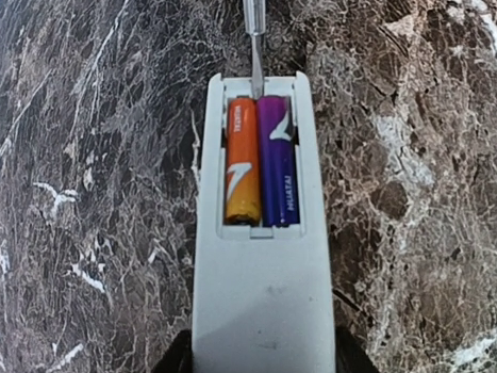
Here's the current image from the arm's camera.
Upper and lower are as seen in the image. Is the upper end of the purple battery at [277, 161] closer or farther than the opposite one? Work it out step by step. Ends: upper [274, 95]; lower [280, 226]
Axis, lower to upper (right, down, forward): [0.01, -0.89, 0.45]
Result: farther
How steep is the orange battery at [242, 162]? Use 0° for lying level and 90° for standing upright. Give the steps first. Ends: upper [241, 98]; lower [243, 225]
Axis, lower to upper (right, down, forward): [-0.03, -0.88, 0.47]
Up: [-0.46, -0.11, -0.88]
Result: 18 deg
